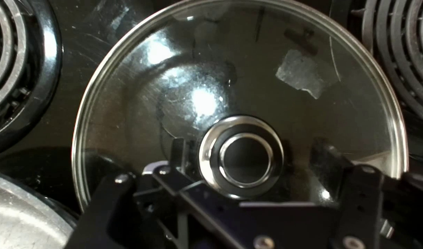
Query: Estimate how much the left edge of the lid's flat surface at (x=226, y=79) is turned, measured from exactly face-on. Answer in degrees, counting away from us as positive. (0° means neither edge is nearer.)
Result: -5
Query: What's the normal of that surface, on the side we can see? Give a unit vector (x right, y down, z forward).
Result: (0.03, -0.01, -1.00)
